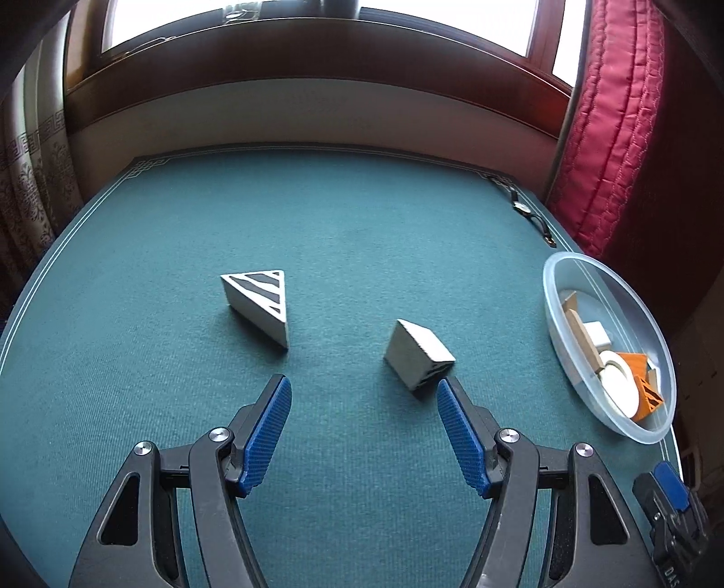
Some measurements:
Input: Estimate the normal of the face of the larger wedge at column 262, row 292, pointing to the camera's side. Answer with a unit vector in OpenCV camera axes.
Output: x=0.14, y=-0.66, z=-0.74
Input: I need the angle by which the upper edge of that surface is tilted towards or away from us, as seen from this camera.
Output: away from us by 42 degrees
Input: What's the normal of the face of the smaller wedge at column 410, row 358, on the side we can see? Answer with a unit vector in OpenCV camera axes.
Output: x=-0.83, y=0.34, z=-0.45
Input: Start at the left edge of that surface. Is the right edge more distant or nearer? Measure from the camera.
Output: nearer
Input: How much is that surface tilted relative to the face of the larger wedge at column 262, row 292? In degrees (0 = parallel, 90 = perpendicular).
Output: 90 degrees
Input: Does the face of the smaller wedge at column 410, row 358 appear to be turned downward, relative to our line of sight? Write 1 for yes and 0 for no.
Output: 1
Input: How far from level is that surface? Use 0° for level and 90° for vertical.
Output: 90 degrees
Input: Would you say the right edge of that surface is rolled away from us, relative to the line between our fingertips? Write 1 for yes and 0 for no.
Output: 0
